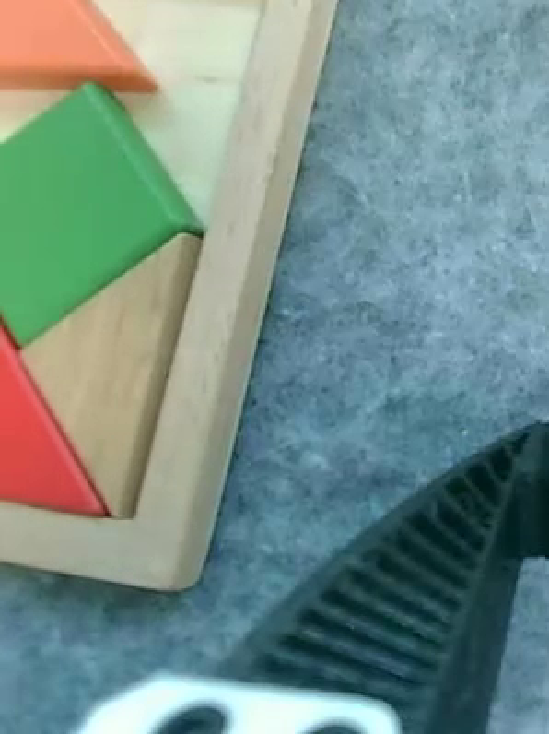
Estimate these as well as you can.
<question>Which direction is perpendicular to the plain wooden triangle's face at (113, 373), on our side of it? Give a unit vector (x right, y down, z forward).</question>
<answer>x=-0.39, y=-0.09, z=-0.92</answer>
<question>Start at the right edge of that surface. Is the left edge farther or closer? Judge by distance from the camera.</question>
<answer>Farther.</answer>
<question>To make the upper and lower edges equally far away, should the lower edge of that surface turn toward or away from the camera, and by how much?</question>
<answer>Turn it away from the camera by 6°.</answer>
